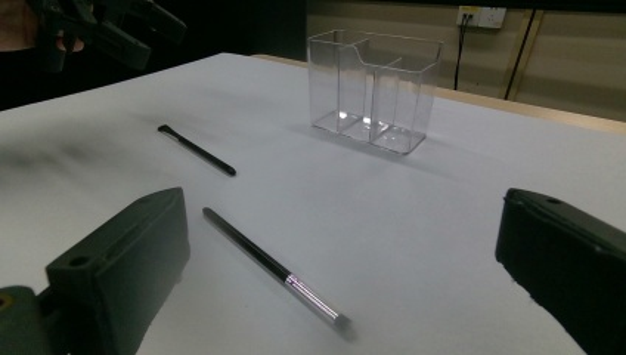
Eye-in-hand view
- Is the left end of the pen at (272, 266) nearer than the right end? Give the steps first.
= Ends: left (203, 208); right (345, 327)
Axis, right to left (right, down, forward): [-0.72, -0.39, 0.57]
Result: No
